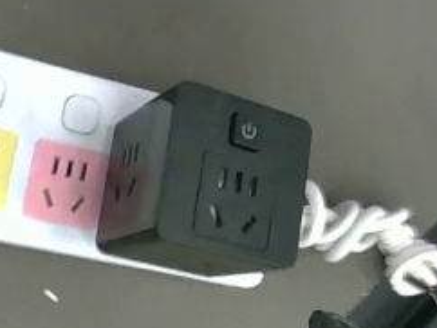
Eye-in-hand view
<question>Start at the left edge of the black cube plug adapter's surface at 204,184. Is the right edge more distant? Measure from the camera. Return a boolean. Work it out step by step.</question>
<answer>Normal (right, down, forward): x=0.47, y=-0.06, z=-0.88
Result: True</answer>
